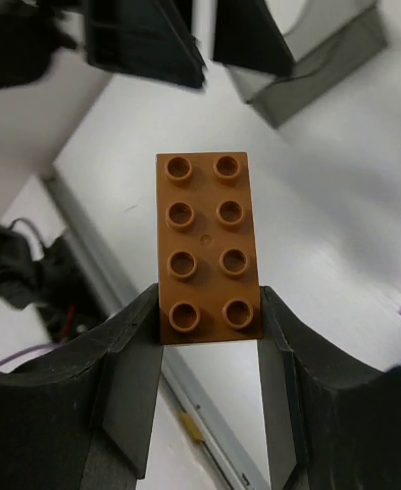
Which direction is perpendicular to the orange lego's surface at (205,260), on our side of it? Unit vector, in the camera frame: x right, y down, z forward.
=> x=-0.01, y=-0.28, z=-0.96
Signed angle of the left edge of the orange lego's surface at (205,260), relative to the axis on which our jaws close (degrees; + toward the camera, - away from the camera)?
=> 3
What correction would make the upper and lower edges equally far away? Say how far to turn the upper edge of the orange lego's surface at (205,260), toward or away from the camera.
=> turn it 14 deg toward the camera
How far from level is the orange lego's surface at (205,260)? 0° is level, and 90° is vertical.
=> 36 deg
